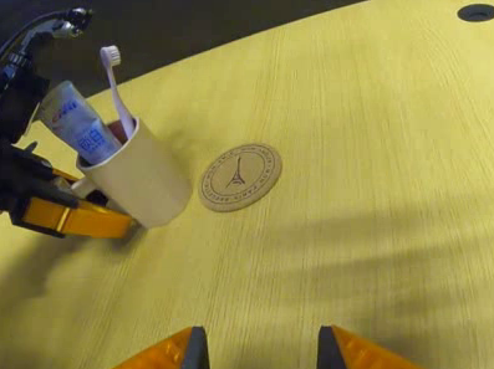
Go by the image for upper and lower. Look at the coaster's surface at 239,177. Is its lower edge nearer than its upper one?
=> yes
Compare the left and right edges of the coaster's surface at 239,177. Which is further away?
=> left
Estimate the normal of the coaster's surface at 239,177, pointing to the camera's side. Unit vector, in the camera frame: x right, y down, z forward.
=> (-0.45, -0.60, -0.66)
